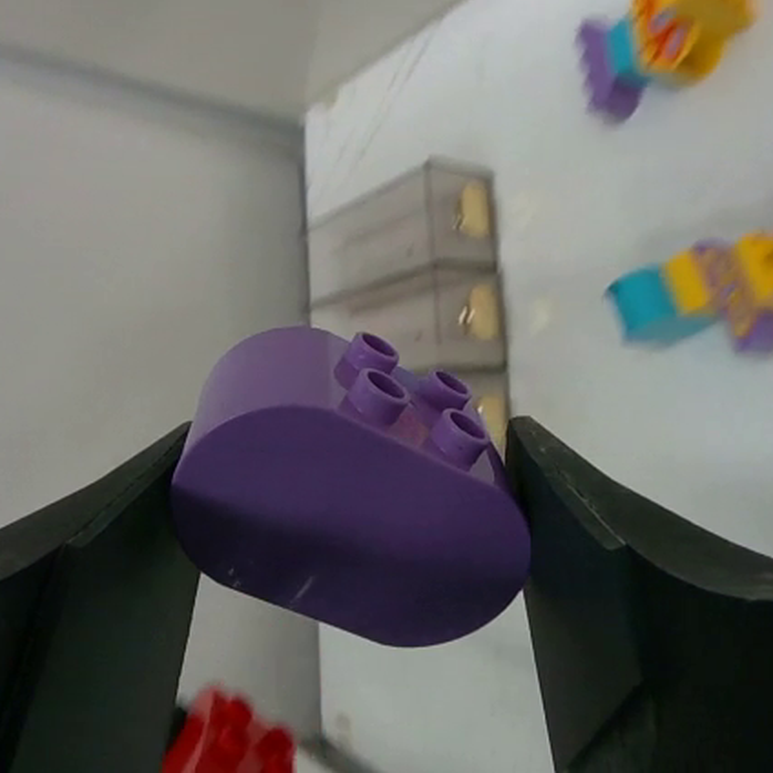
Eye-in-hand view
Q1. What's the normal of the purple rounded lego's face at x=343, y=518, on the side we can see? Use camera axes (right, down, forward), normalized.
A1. x=0.07, y=0.41, z=-0.91

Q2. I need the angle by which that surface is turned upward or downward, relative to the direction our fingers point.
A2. up by 29 degrees

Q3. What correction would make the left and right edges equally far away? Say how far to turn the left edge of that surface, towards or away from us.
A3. turn it away from us by 1 degree

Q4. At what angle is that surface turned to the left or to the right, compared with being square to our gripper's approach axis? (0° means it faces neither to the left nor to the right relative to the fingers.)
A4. right by 5 degrees

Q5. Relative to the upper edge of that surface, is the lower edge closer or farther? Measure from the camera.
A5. farther

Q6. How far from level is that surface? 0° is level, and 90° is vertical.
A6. 62 degrees

